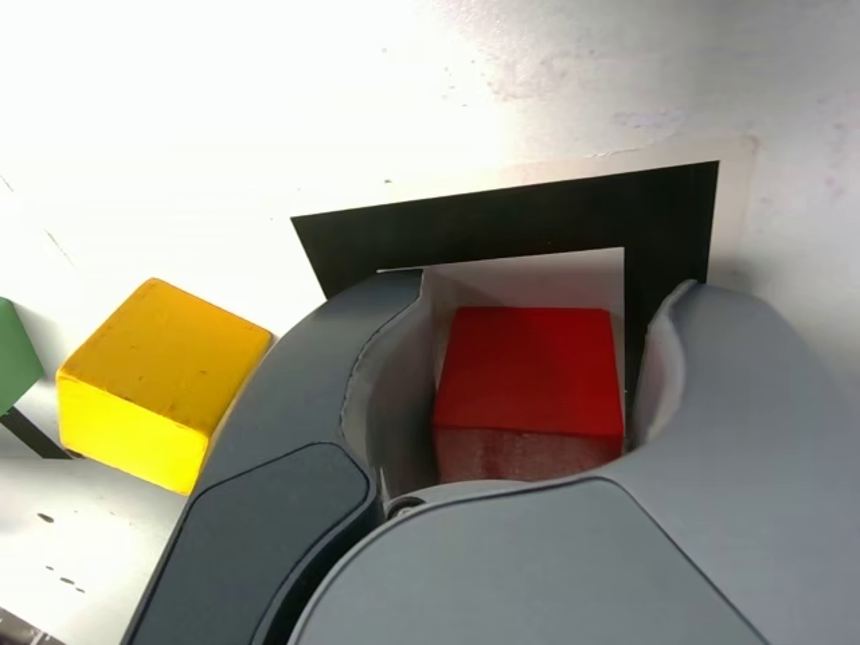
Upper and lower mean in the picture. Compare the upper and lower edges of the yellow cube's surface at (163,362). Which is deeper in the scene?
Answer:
the upper edge
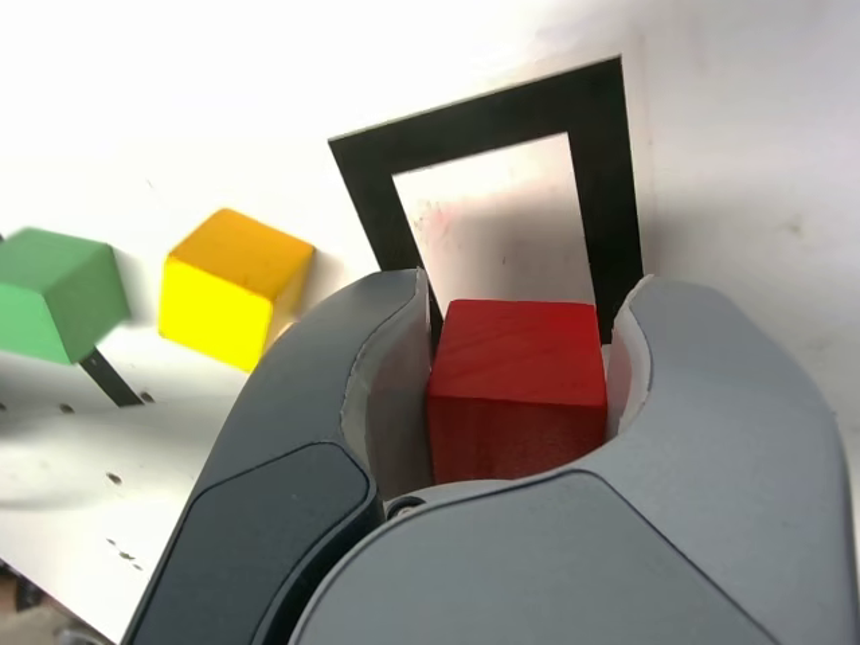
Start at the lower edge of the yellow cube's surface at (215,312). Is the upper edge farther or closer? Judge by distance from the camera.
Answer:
closer
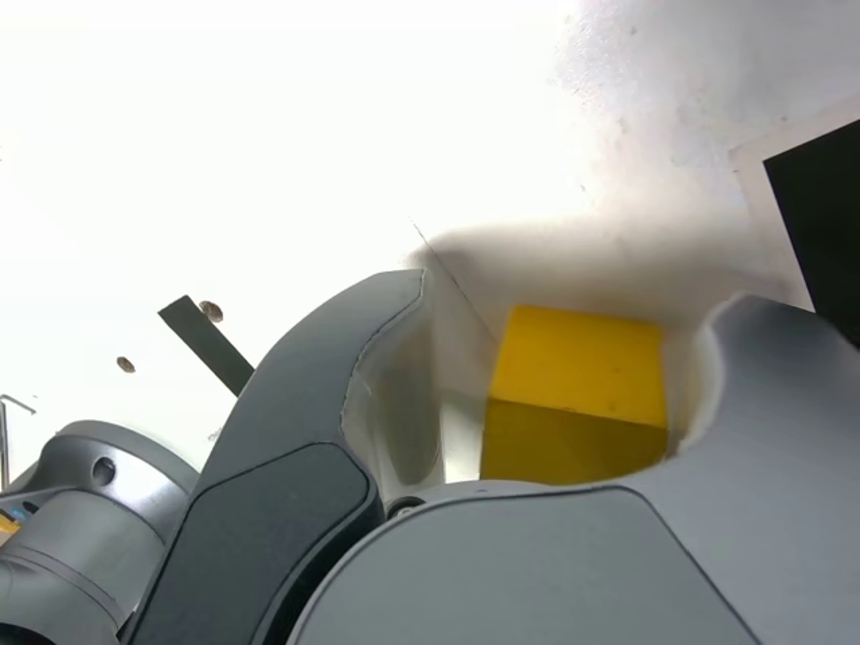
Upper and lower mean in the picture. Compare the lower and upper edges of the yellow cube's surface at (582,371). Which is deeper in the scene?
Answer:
the upper edge
